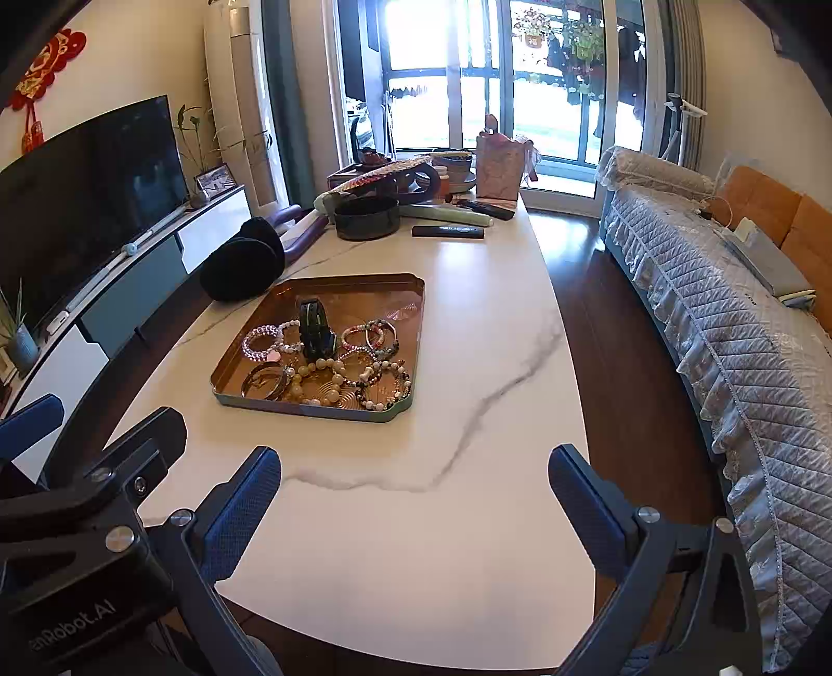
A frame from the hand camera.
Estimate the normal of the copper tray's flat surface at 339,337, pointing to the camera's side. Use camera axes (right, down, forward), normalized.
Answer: x=-0.05, y=-0.75, z=-0.66
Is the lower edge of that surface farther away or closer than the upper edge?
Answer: Closer.
